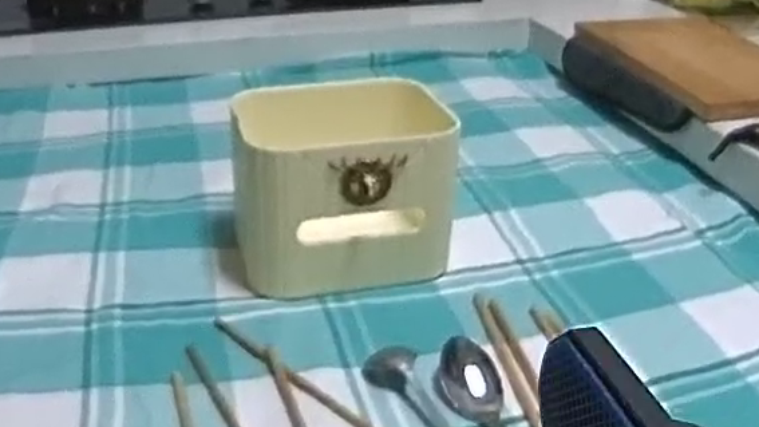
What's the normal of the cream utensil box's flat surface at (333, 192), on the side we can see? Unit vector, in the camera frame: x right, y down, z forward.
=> (0.29, 0.47, -0.83)
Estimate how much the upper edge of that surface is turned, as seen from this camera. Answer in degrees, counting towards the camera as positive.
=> 27
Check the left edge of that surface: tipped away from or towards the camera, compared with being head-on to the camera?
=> Towards.
